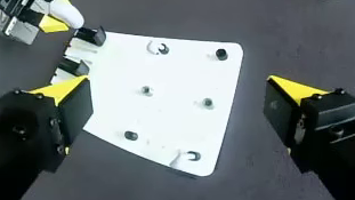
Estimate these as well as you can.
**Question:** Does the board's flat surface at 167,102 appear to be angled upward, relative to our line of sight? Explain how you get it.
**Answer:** Normal (right, down, forward): (-0.38, -0.28, -0.88)
Result: Yes

